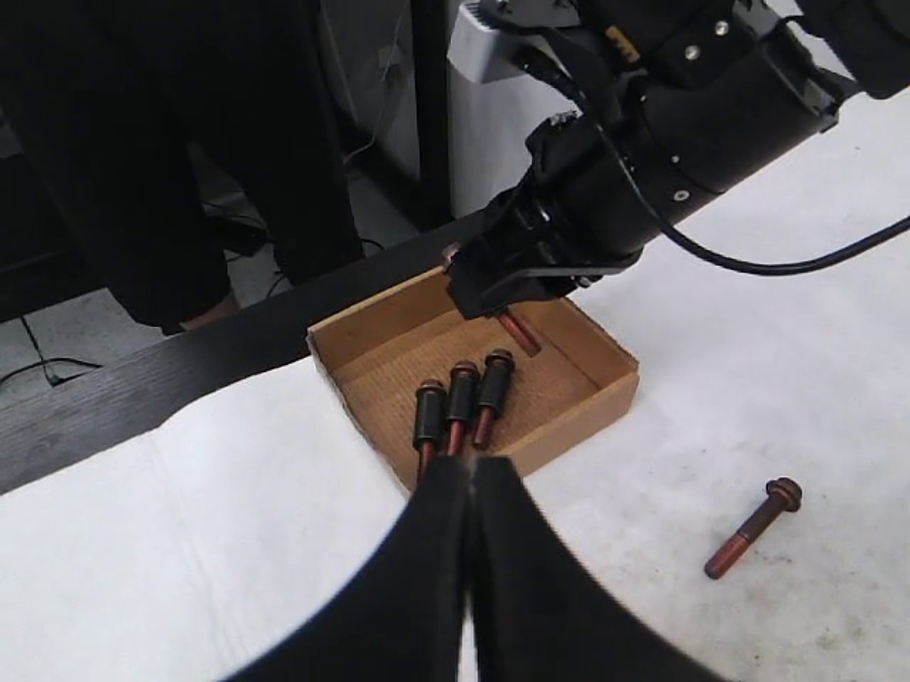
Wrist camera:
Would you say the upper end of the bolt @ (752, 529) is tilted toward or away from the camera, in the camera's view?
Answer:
Away.
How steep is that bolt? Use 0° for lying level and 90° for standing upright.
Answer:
4 degrees.
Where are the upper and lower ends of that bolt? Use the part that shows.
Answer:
(796, 483) and (708, 575)
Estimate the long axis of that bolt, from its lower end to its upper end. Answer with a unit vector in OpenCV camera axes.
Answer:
[0.76, -0.52, 0.38]
